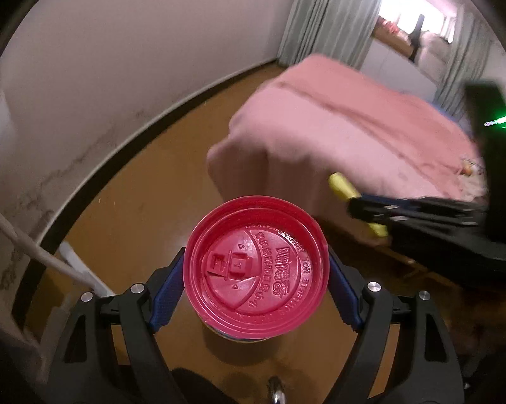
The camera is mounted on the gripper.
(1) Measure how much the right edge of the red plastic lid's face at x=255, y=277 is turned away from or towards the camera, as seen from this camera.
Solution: 1 deg towards
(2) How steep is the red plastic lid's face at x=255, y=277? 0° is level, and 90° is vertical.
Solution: 14 deg
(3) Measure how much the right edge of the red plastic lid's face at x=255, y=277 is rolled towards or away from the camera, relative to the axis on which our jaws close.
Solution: 3 deg towards
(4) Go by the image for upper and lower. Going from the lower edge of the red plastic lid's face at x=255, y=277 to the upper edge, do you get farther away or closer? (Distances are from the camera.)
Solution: farther away
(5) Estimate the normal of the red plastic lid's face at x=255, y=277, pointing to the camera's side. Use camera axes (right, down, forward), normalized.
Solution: x=-0.04, y=-0.59, z=-0.81
